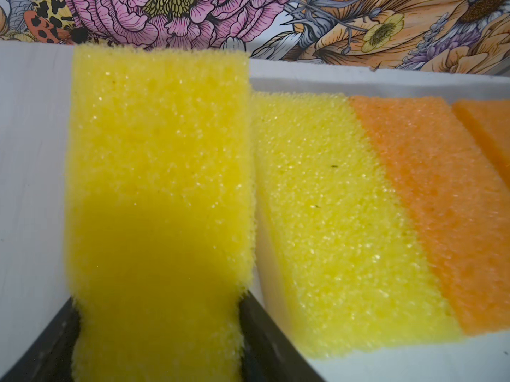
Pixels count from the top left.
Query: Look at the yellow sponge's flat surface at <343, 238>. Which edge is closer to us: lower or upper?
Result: lower
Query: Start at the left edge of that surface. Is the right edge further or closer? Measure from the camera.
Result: further
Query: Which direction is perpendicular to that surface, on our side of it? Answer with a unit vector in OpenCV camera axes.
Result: (0.42, -0.36, -0.83)
